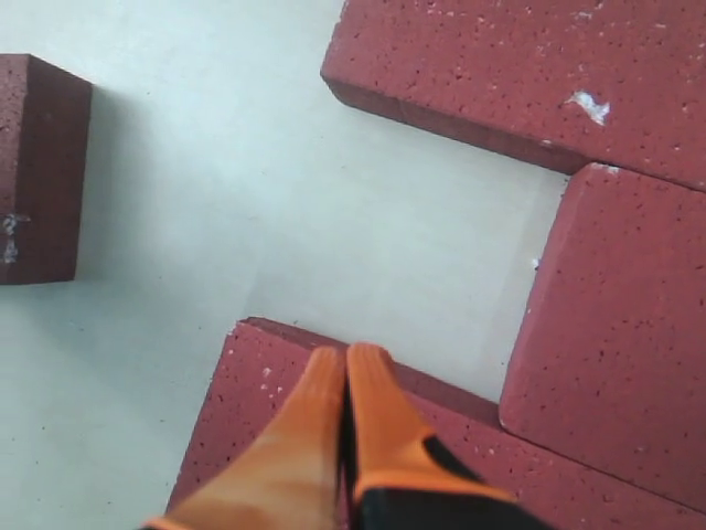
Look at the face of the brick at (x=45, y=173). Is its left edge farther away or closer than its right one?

closer

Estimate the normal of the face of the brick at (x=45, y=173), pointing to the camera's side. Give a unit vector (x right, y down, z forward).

[0.98, 0.09, -0.18]

